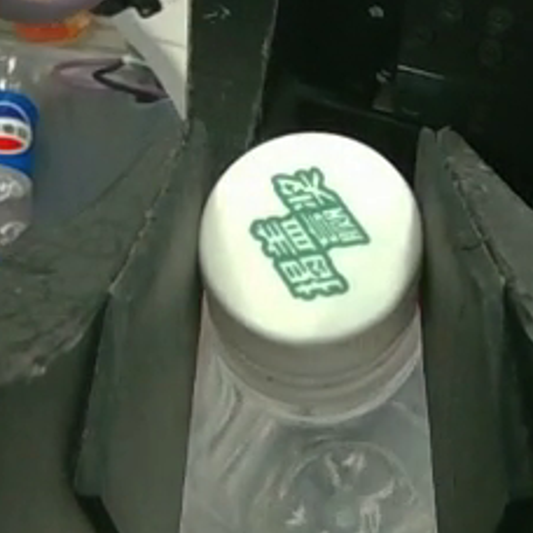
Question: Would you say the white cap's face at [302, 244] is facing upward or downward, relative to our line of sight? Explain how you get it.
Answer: Normal (right, down, forward): [-0.09, -0.31, -0.95]
Result: Up.

